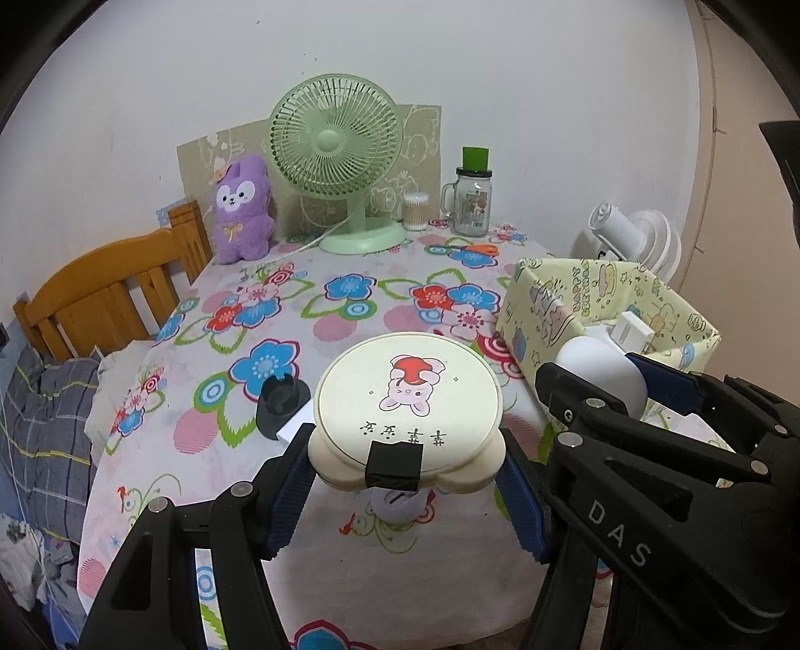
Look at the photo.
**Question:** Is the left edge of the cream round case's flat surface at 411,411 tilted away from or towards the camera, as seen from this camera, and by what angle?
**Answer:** 0 degrees

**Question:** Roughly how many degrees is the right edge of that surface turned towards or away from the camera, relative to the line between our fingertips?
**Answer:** towards by 1 degree

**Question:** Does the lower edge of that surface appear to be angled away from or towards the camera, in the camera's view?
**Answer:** towards

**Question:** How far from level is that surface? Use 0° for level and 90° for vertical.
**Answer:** 3 degrees

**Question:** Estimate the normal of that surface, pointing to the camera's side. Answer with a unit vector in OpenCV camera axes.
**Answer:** [-0.02, -0.77, -0.63]

